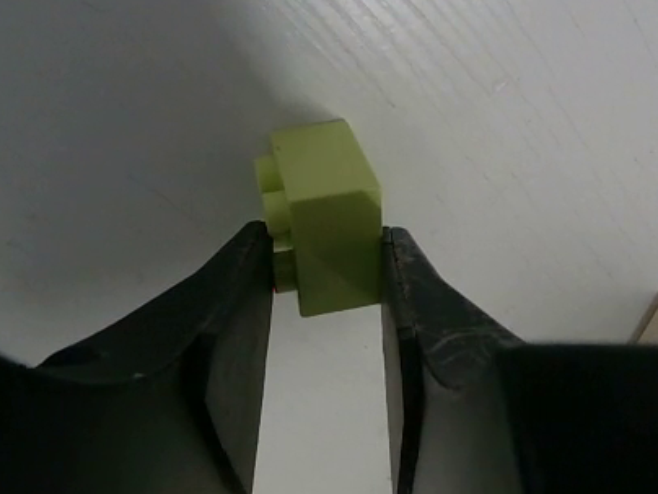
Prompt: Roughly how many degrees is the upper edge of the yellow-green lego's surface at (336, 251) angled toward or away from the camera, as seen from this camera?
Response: 40 degrees toward the camera

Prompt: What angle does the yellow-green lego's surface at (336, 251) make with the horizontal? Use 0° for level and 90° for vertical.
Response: 4 degrees

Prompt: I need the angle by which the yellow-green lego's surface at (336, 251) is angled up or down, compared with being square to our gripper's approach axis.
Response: 18 degrees up

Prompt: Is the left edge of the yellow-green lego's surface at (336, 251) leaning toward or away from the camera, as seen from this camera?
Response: toward the camera

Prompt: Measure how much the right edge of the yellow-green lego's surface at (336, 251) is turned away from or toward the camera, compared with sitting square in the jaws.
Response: 12 degrees away from the camera

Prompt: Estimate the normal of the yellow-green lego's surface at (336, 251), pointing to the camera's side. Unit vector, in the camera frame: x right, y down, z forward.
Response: (0.18, 0.62, -0.76)

